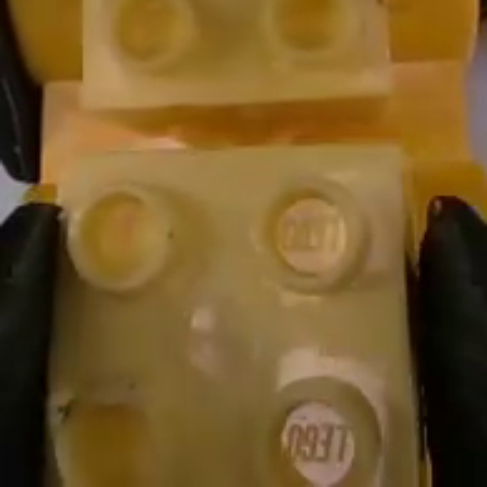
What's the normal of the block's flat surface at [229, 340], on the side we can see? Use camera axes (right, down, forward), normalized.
x=-0.09, y=-0.02, z=-1.00
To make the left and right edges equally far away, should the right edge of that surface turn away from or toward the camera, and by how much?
Turn it away from the camera by 6°.
